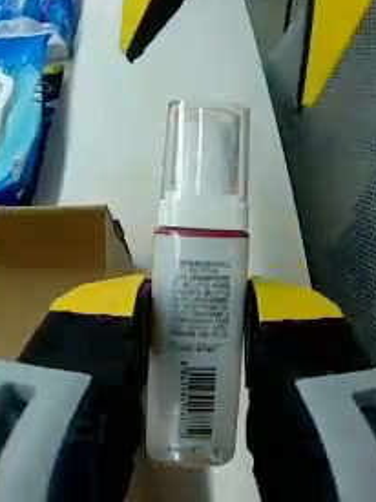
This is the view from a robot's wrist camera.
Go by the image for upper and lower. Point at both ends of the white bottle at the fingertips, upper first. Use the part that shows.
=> x=209, y=103 and x=186, y=466
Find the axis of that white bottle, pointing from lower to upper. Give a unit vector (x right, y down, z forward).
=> [0.07, -1.00, 0.05]
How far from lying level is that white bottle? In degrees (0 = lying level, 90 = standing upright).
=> 15 degrees
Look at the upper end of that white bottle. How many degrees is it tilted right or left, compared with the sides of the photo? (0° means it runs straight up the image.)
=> 4 degrees right
